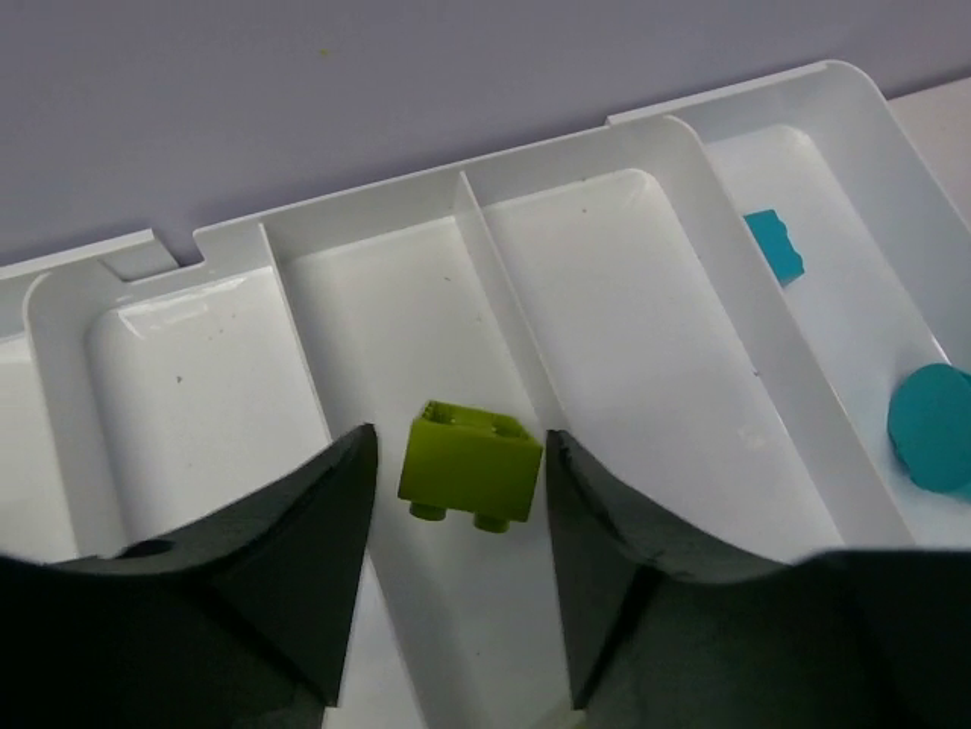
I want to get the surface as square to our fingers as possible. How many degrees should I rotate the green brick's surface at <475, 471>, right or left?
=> turn it 5 deg left
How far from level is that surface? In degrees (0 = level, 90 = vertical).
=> 25 deg
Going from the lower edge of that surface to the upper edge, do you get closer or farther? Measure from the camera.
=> closer
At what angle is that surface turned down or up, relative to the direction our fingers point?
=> 44 deg up
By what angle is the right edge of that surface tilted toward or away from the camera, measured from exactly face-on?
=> 2 deg away
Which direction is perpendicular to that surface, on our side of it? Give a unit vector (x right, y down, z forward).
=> (0.05, 0.11, -0.99)
